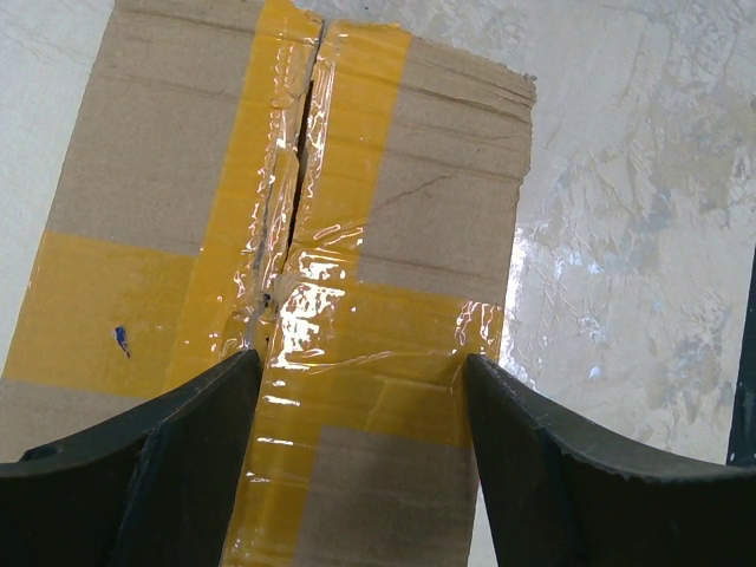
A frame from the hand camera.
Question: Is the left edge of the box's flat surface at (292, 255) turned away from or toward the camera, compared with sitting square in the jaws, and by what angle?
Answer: Toward by 2°

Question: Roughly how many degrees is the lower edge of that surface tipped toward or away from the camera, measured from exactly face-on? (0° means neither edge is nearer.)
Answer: Toward by 11°

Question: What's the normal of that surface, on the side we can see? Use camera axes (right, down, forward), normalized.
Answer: (0.03, -0.13, -0.99)

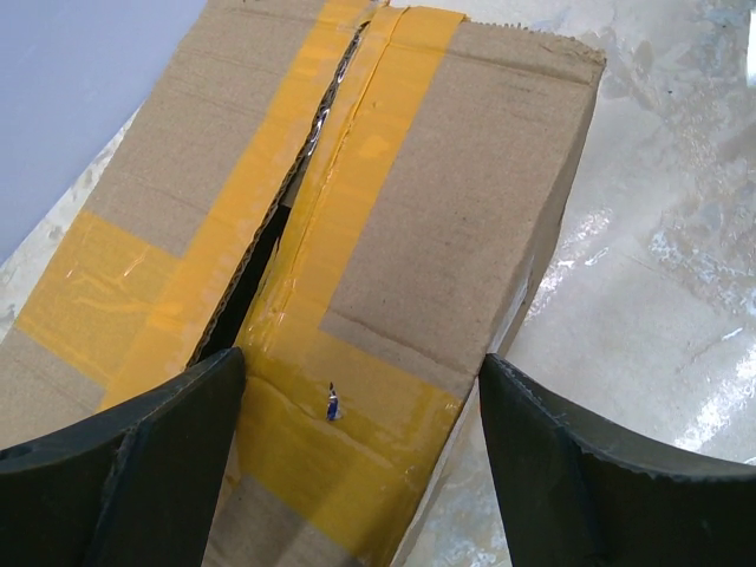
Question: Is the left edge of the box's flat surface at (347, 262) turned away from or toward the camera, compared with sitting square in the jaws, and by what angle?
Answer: Away by 16°

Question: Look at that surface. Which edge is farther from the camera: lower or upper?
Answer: Upper

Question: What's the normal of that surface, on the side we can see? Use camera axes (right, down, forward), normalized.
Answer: (-0.27, -0.21, -0.94)

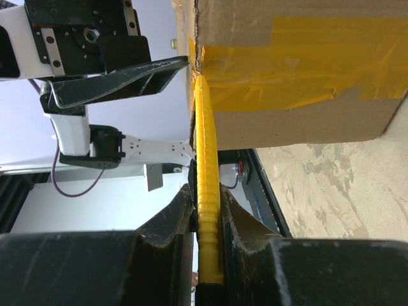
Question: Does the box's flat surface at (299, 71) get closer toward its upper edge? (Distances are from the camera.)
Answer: Yes

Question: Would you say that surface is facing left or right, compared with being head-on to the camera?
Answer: Right

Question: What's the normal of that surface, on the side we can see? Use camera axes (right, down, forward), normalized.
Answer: (0.14, 0.64, -0.76)

